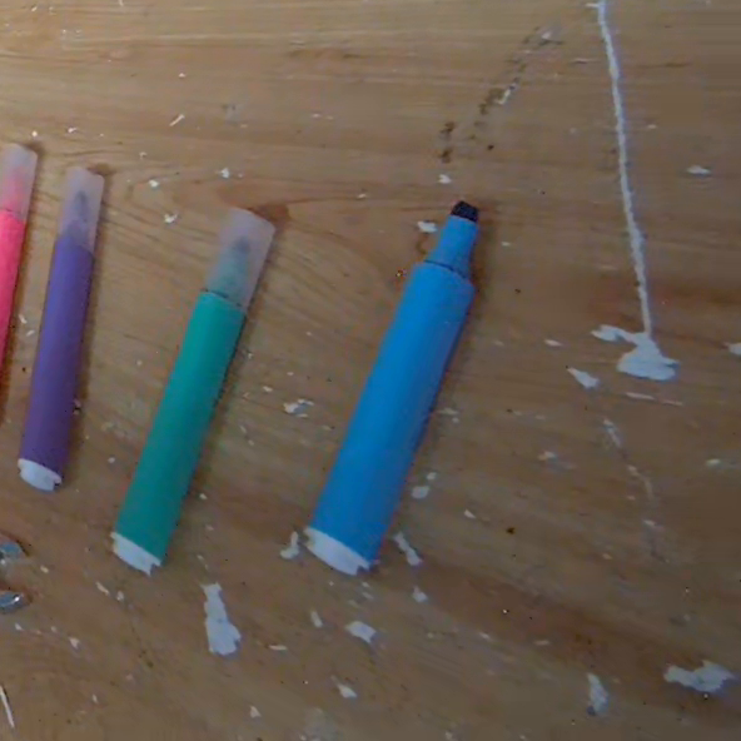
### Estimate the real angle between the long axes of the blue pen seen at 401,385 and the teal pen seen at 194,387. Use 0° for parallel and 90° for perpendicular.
4°

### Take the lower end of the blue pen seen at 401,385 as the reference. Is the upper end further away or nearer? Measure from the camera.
further away

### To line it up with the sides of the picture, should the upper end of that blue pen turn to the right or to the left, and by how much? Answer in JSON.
{"turn": "left", "degrees": 21}

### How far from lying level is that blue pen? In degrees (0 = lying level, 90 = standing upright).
0°

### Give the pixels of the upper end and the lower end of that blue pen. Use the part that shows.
471,205 and 331,566

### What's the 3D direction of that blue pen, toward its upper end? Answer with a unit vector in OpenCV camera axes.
[0.38, -0.89, 0.26]

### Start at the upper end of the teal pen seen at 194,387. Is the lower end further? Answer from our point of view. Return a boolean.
false

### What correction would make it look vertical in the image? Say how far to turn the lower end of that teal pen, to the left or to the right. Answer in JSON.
{"turn": "right", "degrees": 19}

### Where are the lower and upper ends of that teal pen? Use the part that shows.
131,566 and 254,213

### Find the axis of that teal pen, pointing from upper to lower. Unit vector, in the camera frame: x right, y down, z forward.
[-0.32, 0.90, -0.29]

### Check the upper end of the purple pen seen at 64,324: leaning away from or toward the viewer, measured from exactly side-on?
away

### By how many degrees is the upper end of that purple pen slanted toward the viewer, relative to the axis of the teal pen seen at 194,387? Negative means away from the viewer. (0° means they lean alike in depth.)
-7

